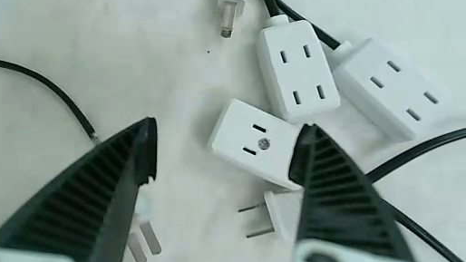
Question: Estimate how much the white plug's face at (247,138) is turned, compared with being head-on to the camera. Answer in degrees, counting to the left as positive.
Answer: -9

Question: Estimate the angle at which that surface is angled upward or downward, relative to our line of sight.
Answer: Up by 6 degrees.

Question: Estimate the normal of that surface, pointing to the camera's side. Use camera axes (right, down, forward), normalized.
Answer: x=0.12, y=-0.11, z=-0.99

